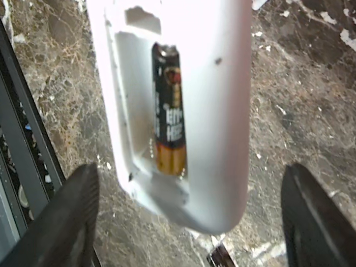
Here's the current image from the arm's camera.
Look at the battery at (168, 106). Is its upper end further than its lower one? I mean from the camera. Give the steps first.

Ends: upper (166, 42); lower (171, 176)
Axis, lower to upper (right, down, forward): (-0.03, -0.74, -0.67)
Result: No

